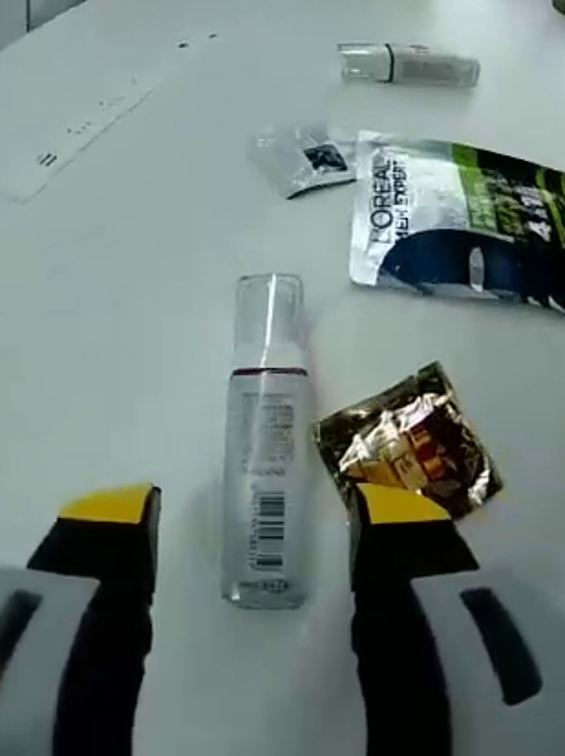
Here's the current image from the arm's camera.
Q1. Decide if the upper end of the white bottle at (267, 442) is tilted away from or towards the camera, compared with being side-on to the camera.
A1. away

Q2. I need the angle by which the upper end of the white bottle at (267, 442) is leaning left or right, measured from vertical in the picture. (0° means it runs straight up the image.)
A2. 2° right

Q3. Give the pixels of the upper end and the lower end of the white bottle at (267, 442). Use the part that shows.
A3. (269, 275) and (260, 607)

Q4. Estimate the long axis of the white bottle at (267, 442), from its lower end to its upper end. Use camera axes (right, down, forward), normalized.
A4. (0.00, -0.94, 0.34)

